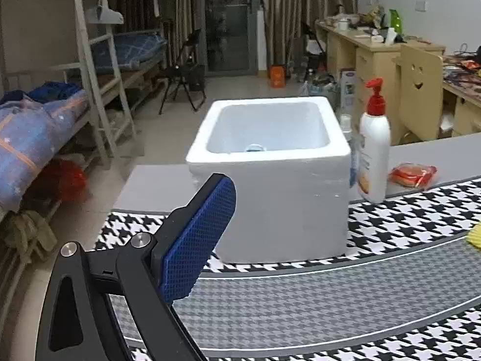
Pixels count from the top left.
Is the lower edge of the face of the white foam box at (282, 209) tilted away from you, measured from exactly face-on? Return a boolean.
true
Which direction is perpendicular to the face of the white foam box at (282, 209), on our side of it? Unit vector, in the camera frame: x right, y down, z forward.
[-0.09, 0.58, -0.81]
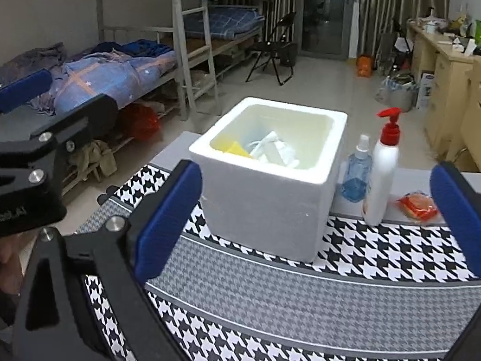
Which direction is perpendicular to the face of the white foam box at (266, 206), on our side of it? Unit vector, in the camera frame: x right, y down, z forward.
[-0.44, 0.60, -0.67]
